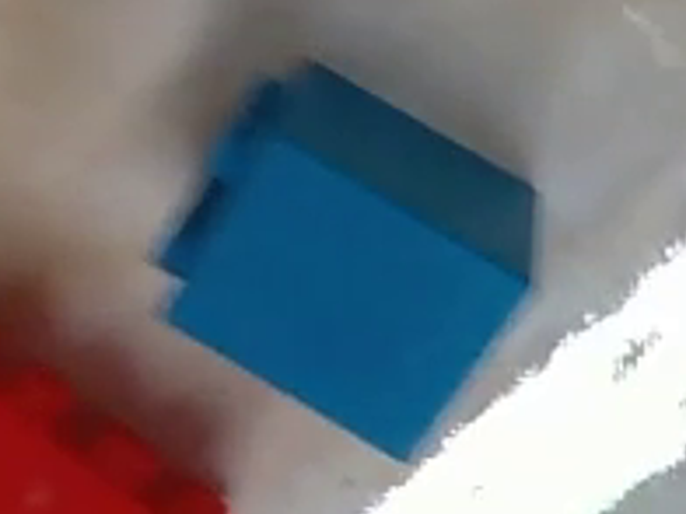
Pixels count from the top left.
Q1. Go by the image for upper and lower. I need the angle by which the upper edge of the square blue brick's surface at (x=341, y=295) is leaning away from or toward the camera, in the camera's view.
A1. toward the camera by 25°

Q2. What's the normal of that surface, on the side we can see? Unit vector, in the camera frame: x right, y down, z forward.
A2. [-0.14, 0.39, -0.91]

